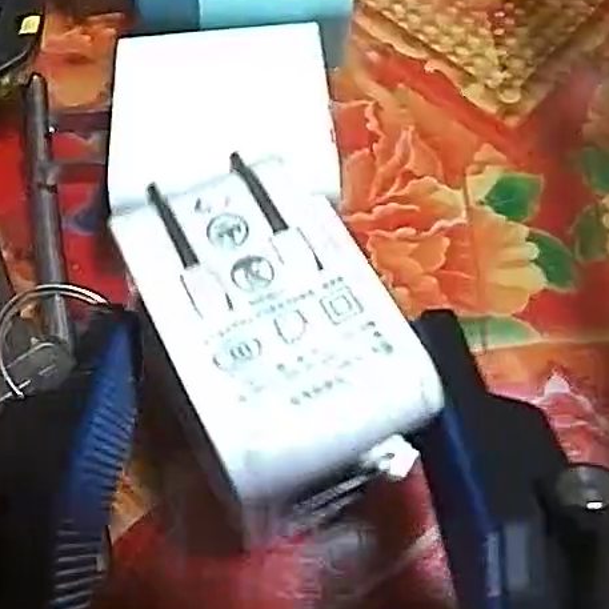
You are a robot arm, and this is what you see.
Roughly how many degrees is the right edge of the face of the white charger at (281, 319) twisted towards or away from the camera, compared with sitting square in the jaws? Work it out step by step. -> Normal (right, down, forward): (-0.04, -0.52, -0.85)
Line between the fingertips: (1.00, 0.00, 0.06)
Result: 5 degrees towards
